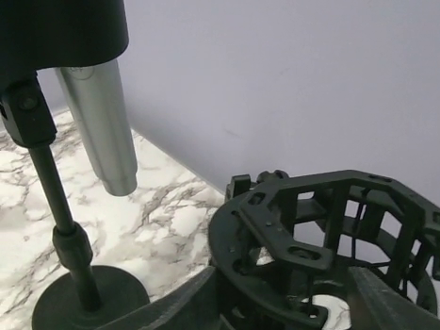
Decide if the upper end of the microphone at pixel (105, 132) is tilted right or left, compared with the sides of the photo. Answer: left
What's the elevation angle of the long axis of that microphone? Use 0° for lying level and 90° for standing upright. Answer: 83°
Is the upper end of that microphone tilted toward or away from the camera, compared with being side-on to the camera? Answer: toward the camera
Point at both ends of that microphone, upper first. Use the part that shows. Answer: (83, 62) and (124, 195)
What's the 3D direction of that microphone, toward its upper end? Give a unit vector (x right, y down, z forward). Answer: (0.04, -0.67, -0.74)
